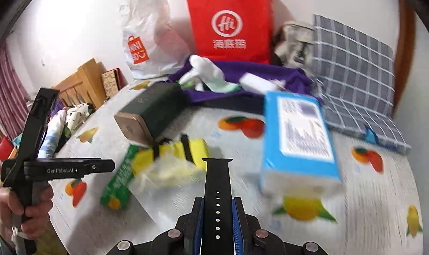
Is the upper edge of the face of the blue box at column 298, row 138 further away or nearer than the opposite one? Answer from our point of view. further away
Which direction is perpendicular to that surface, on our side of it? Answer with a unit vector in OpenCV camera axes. [-0.12, -0.74, -0.66]
